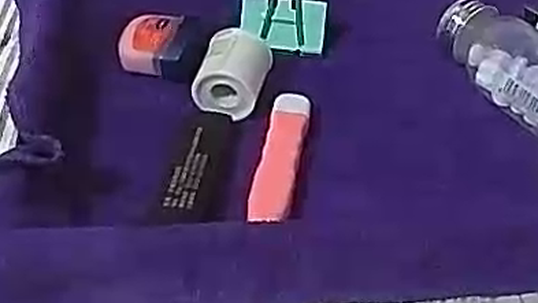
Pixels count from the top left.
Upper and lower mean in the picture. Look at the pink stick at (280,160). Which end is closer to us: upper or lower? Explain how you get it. Ends: upper (294,94); lower (266,227)
Axis, lower to upper (right, down, forward): [0.16, -0.72, 0.67]
Result: Lower
